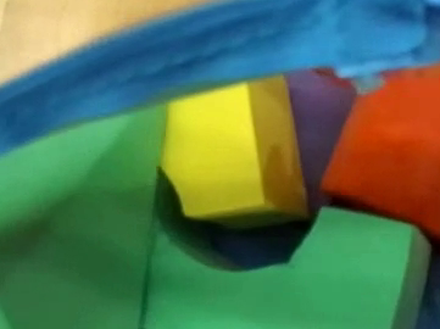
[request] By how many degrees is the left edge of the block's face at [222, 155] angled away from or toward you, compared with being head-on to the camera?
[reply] Away by 20°.
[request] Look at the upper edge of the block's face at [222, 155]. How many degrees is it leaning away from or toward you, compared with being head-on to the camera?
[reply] Away by 3°.
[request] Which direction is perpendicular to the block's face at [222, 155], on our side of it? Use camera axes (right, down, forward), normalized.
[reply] (-0.34, -0.04, -0.94)
